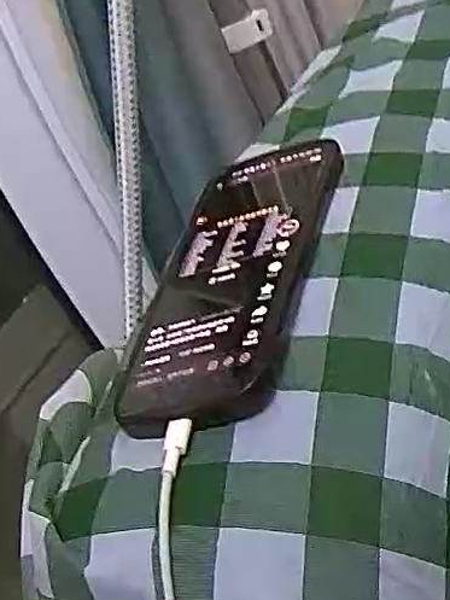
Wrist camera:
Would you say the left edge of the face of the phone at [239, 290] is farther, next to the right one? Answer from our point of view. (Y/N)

Y

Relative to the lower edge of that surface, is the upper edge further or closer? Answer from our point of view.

further

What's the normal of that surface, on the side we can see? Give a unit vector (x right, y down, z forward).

(-0.45, -0.72, -0.53)

